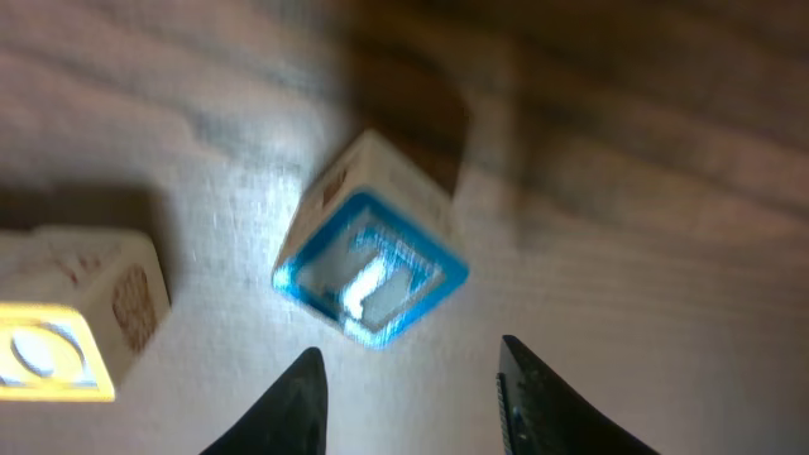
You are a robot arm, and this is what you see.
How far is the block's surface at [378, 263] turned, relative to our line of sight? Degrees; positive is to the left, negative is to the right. 0
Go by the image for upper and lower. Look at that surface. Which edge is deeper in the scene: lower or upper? lower
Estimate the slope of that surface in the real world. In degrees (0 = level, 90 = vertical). 2 degrees
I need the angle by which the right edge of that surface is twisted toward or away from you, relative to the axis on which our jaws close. away by 3 degrees
